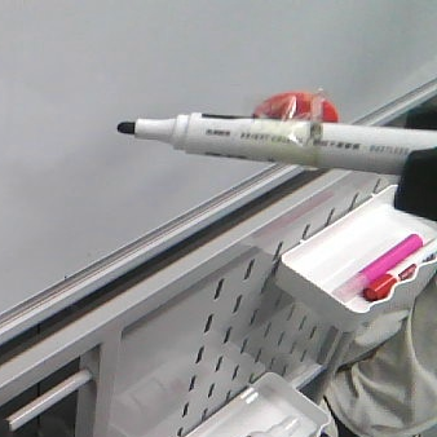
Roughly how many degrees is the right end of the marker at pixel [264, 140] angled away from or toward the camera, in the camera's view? 3° toward.
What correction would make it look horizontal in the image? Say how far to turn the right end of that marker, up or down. Turn it 6° up.
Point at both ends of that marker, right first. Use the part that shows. [433, 158] and [118, 125]
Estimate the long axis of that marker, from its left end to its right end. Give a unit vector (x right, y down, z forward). x=0.98, y=0.17, z=-0.10
